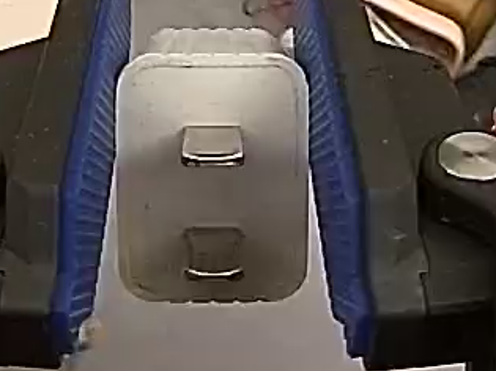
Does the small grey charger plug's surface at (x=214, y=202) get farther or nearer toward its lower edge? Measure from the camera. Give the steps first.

Normal (right, down, forward): x=-0.03, y=0.43, z=-0.90
Result: farther

